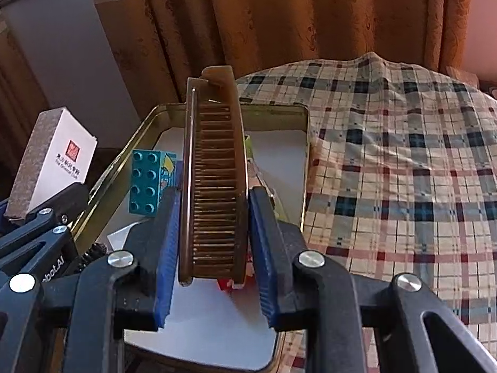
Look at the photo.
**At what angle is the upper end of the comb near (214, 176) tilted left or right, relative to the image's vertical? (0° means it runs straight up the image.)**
0 degrees

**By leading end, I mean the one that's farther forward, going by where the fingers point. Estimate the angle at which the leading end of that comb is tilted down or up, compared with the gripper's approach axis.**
42 degrees up

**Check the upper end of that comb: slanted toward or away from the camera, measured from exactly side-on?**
away

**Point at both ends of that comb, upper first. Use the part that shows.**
(215, 66) and (213, 286)

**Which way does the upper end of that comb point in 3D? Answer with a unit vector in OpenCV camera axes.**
[-0.04, -0.94, 0.35]

